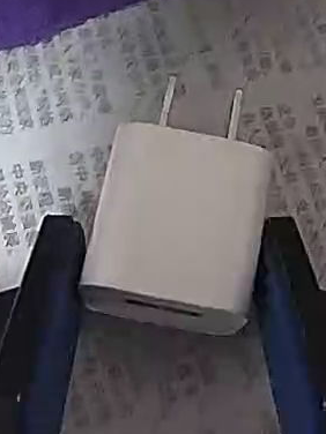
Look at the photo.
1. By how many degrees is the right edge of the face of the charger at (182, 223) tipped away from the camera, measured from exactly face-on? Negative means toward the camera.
3
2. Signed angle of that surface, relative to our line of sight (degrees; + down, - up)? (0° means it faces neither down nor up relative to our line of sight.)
-13
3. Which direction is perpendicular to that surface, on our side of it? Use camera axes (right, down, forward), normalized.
[0.03, -0.24, -0.97]
